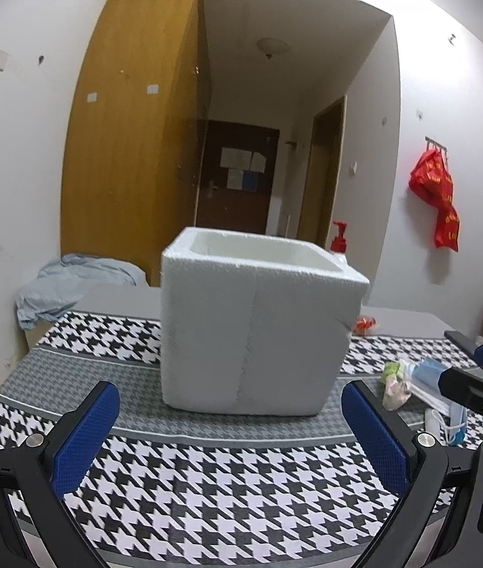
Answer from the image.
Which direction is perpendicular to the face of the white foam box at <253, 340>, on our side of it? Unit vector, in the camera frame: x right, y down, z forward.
x=0.08, y=0.33, z=-0.94
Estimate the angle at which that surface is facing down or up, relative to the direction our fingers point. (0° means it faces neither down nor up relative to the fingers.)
Down by 8 deg.
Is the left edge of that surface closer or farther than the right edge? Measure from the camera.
Closer.
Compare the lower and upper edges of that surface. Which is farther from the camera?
The lower edge.
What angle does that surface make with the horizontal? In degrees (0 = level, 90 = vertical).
90 deg.
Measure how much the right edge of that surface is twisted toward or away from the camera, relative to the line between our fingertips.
Away from the camera by 2 deg.
